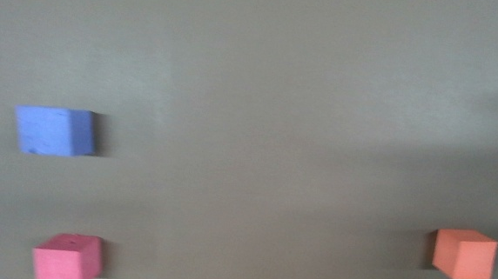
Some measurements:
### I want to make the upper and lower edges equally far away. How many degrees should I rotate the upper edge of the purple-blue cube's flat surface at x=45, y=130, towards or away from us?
Turn it away from us by 5°.

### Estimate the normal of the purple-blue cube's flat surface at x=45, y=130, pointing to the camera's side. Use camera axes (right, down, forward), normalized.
x=-0.02, y=0.07, z=-1.00

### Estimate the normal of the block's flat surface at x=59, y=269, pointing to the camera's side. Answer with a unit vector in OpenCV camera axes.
x=-0.05, y=0.05, z=-1.00

